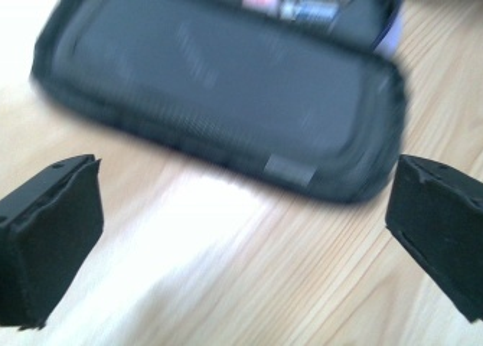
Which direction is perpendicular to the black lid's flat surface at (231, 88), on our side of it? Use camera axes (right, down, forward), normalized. [0.09, -0.32, -0.94]
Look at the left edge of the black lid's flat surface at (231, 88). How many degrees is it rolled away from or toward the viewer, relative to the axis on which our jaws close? 2° toward the viewer
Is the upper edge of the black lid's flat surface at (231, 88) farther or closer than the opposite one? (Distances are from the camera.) Farther
